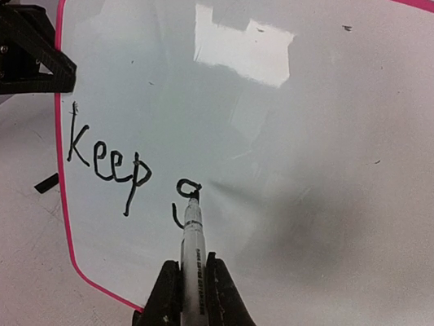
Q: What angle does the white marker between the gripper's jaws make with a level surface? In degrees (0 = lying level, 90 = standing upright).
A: 30°
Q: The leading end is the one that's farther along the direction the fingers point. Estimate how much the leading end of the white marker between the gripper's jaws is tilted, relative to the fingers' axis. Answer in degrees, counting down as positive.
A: 13
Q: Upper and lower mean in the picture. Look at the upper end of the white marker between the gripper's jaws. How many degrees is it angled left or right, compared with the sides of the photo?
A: 0°
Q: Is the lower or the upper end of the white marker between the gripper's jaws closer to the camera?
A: Lower
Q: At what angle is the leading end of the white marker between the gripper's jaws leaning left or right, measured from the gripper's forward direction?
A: 0°
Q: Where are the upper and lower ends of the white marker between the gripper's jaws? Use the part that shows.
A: <193, 197> and <194, 325>
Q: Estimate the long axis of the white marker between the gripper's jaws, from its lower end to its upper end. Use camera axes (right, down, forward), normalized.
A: x=-0.09, y=-0.34, z=0.94
